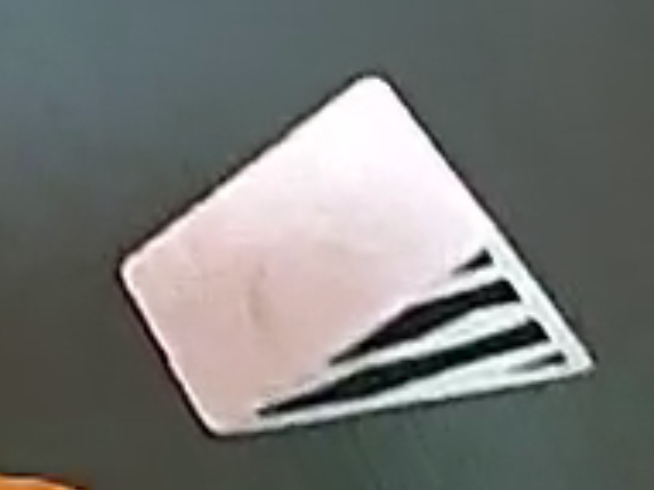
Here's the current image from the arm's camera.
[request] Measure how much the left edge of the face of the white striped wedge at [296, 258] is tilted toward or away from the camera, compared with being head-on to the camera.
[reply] Away from the camera by 24°
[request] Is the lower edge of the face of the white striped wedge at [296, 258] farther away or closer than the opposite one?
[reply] Closer
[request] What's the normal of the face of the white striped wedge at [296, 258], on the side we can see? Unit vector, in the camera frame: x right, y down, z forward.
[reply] x=-0.37, y=-0.40, z=-0.84
